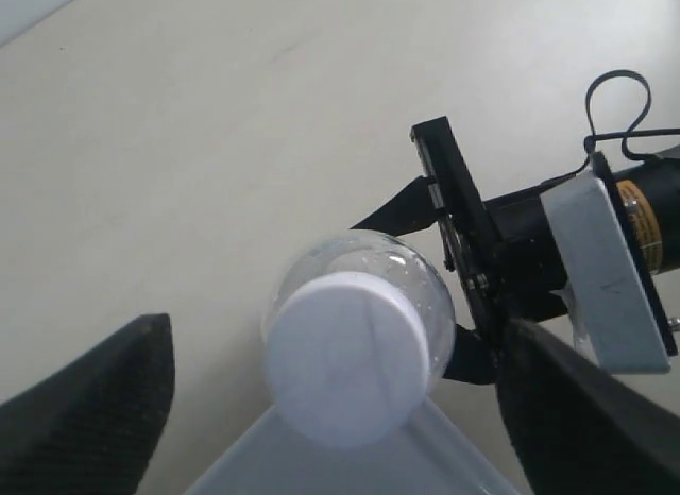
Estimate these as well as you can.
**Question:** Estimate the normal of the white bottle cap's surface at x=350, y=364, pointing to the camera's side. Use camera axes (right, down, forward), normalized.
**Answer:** x=-0.05, y=0.00, z=-1.00

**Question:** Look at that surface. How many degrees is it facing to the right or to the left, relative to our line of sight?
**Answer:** Left by 2°

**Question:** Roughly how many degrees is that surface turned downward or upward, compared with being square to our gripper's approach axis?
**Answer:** Up by 24°

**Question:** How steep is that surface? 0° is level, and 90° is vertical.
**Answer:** 17°

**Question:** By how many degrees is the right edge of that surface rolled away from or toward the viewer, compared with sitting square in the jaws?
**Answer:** Toward by 3°

